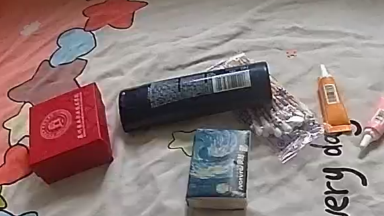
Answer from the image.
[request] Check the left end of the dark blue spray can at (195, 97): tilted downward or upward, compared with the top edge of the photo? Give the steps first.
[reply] Ends: left (119, 113); right (271, 83)
Result: Down
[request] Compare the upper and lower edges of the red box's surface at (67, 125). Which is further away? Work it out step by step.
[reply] Normal (right, down, forward): [-0.17, -0.63, -0.76]
Result: Upper
